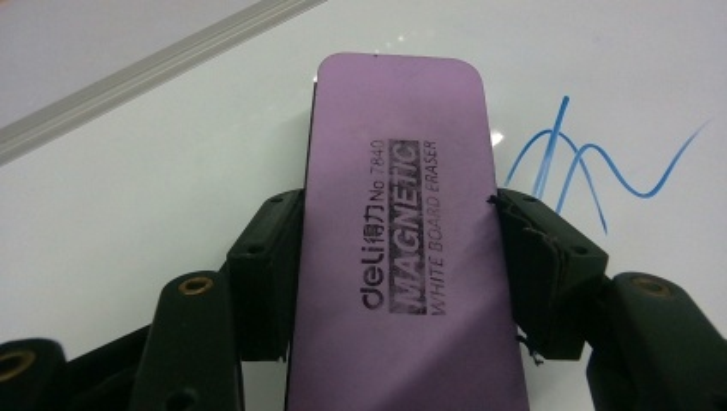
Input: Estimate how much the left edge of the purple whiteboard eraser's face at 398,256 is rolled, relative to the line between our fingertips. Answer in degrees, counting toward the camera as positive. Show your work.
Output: Normal (right, down, forward): (0.04, -0.39, -0.92)
Line between the fingertips: (1.00, 0.00, 0.00)
Result: 3
